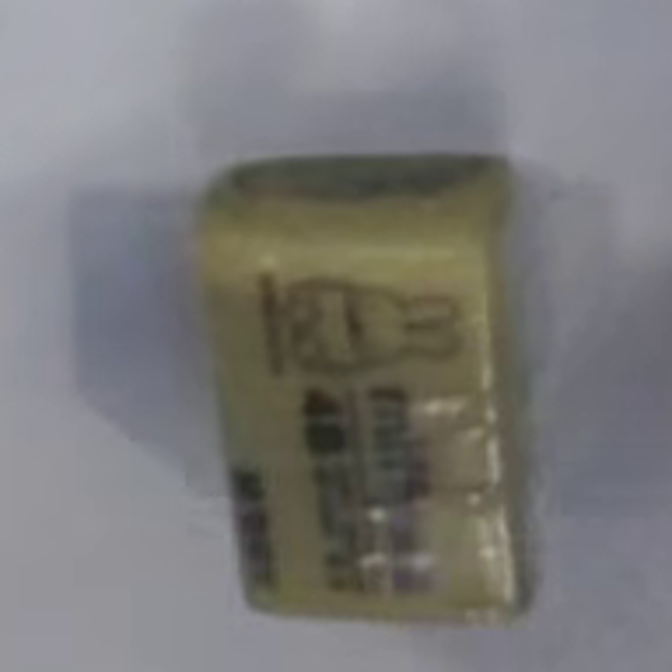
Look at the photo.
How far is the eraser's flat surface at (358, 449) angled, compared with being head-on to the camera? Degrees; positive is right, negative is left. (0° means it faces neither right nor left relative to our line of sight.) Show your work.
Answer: Normal (right, down, forward): x=-0.18, y=0.54, z=-0.82
Result: -12
